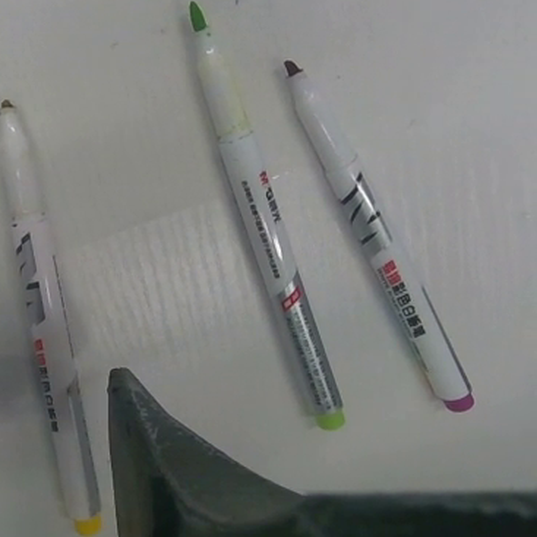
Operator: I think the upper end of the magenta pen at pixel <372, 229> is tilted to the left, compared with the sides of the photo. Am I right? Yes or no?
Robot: yes
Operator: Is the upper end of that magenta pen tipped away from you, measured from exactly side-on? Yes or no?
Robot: no
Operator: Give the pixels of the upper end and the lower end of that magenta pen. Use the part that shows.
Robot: <287, 61> and <463, 411>
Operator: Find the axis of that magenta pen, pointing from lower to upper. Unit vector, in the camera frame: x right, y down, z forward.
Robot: (-0.44, -0.79, -0.43)
